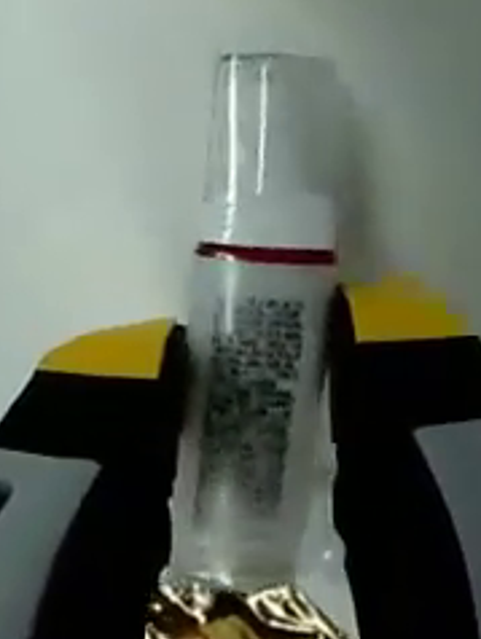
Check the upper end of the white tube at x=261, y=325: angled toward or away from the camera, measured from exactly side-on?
toward the camera
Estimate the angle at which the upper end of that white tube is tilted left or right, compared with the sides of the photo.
right by 5°
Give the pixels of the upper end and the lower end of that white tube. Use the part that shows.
x=278, y=54 and x=234, y=586
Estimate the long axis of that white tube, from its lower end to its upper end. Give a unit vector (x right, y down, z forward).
x=0.07, y=-0.99, z=-0.12
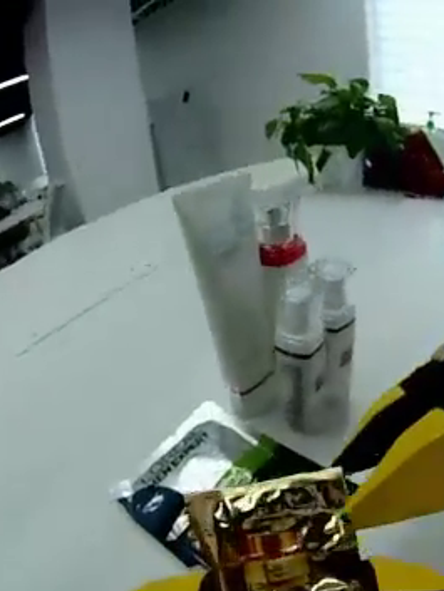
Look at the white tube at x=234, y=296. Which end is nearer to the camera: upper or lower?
the upper end
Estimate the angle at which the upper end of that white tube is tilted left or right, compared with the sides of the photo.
left by 13°
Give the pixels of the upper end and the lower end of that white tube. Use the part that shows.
x=209, y=180 and x=261, y=414
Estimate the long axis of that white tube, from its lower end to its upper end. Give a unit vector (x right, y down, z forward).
x=-0.22, y=-0.87, z=-0.44
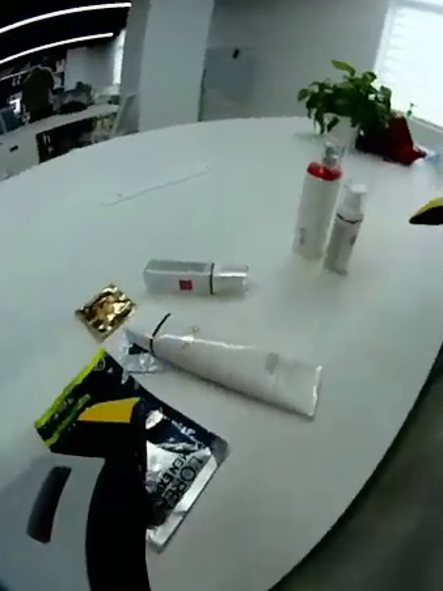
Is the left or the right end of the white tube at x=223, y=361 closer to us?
the right end
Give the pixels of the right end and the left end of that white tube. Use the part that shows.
x=320, y=395 and x=130, y=319
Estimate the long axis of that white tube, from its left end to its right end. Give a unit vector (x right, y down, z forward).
x=0.91, y=0.35, z=-0.21
